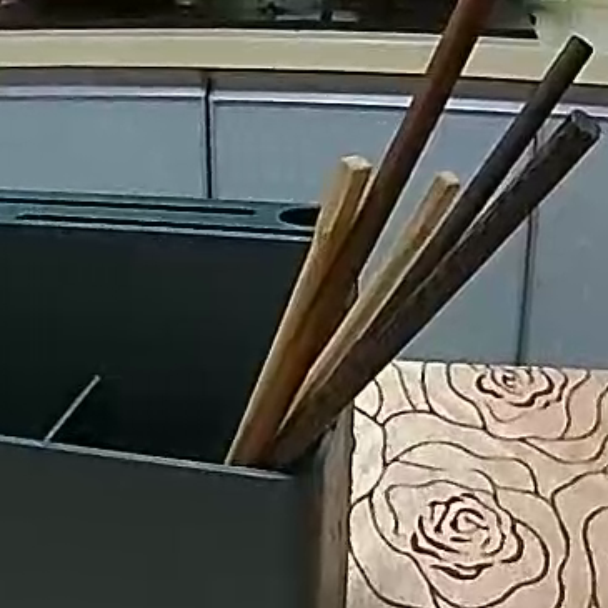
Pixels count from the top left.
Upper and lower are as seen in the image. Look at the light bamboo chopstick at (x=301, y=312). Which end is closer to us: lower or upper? upper
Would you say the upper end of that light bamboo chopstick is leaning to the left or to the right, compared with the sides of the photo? right
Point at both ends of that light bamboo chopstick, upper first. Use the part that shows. (x=358, y=155) and (x=243, y=468)
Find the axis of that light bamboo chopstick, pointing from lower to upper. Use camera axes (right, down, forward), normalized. x=0.30, y=-0.81, z=-0.51
